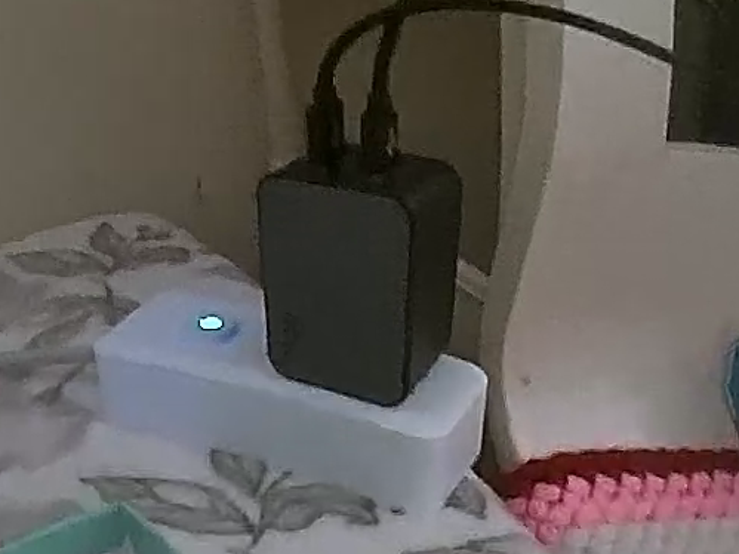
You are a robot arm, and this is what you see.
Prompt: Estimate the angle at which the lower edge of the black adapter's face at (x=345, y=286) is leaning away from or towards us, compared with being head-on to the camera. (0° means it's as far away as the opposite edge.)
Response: 27 deg away from us

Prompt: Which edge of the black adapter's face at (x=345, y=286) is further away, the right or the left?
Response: the left edge

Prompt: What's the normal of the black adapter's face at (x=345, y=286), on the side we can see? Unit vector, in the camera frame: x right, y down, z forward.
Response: (-0.35, 0.41, -0.84)

